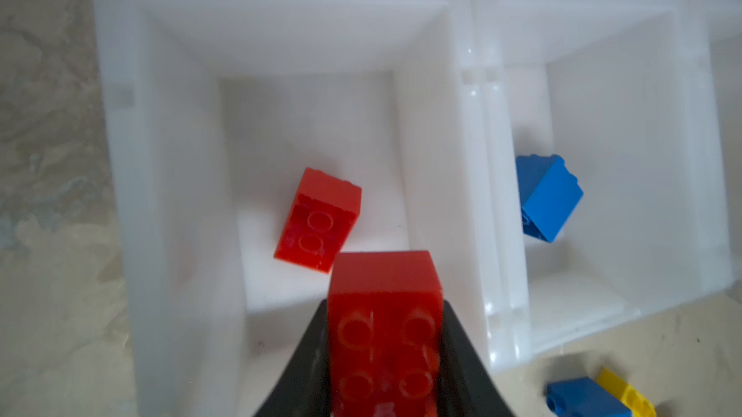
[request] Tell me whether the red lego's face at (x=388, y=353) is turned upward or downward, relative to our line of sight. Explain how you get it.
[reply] Normal (right, down, forward): x=-0.05, y=0.25, z=-0.97
Result: down
